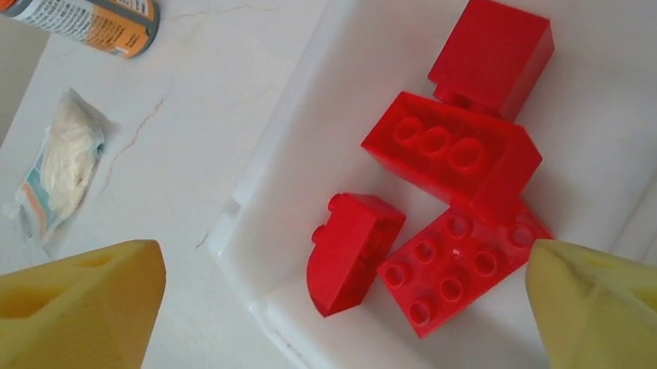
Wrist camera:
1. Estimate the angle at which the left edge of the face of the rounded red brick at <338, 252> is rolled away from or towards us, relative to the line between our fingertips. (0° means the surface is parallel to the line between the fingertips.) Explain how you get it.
Normal (right, down, forward): x=-0.51, y=-0.09, z=-0.85
Line between the fingertips: x=1.00, y=0.01, z=-0.04
Result: 29° away.
